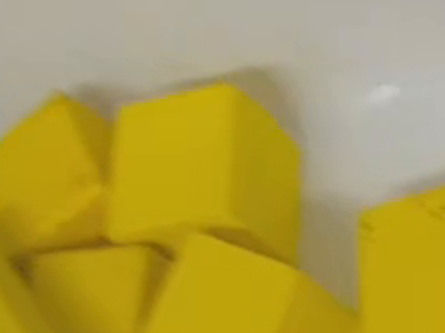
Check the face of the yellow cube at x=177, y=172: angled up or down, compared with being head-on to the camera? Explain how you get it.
Normal (right, down, forward): (-0.42, -0.48, -0.77)
Result: Up
